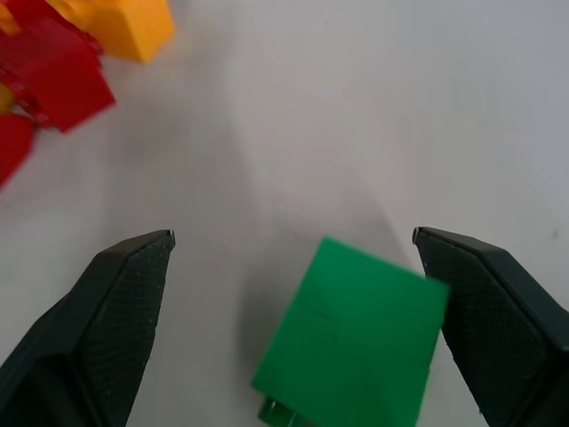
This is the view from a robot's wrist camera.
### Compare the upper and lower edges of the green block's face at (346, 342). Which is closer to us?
lower

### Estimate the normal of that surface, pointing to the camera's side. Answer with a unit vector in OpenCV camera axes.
(-0.05, -0.52, -0.85)

